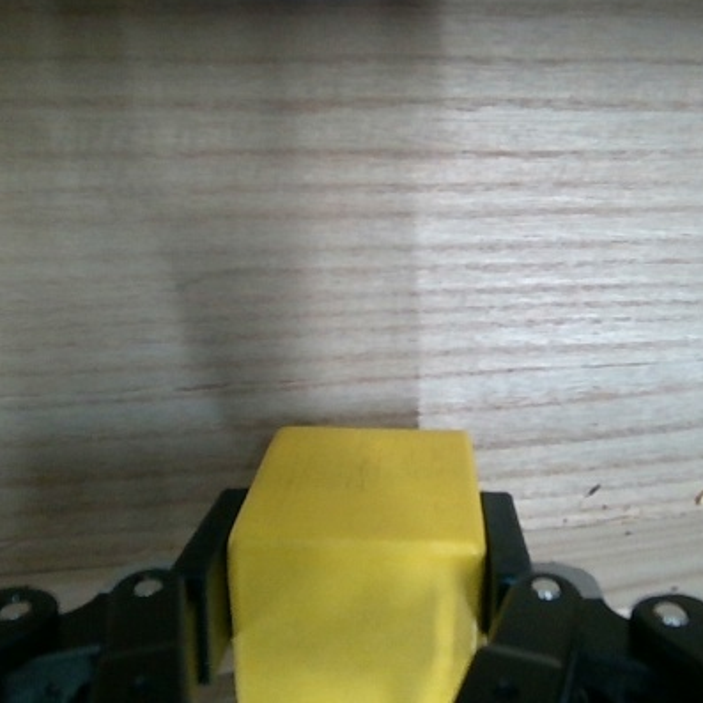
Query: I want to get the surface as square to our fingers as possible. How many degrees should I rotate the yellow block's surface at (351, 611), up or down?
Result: Turn it up by 5°.
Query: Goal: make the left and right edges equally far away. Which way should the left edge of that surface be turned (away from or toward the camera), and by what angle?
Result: Turn it toward the camera by 4°.
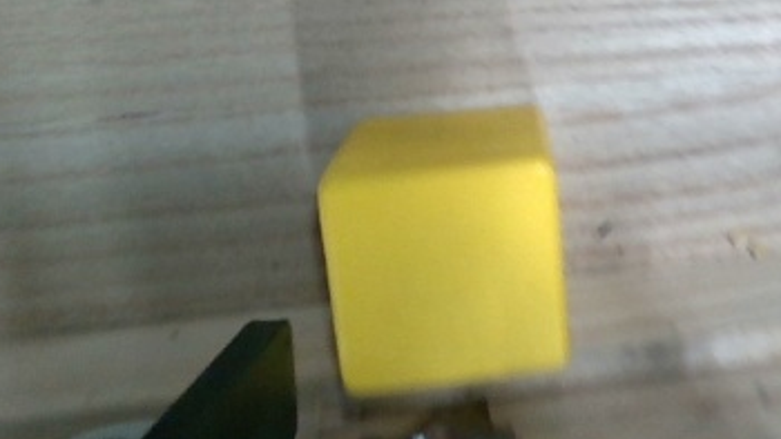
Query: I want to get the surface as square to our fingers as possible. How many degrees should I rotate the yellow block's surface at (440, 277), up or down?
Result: Turn it up by 1°.
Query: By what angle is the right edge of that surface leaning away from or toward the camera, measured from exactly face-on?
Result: Toward by 4°.
